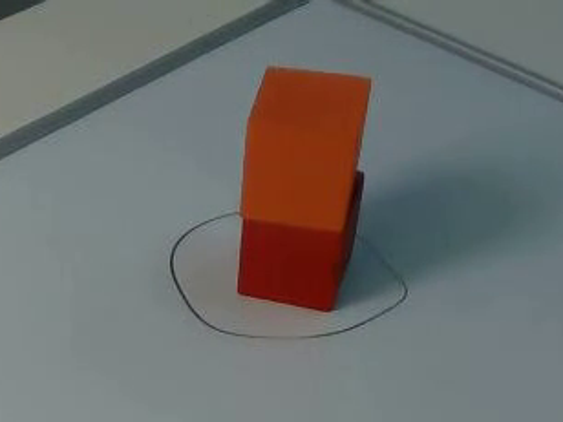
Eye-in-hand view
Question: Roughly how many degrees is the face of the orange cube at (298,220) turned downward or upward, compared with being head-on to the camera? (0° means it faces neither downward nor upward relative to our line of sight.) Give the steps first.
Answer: Normal (right, down, forward): (-0.21, 0.59, -0.78)
Result: 37 degrees down.

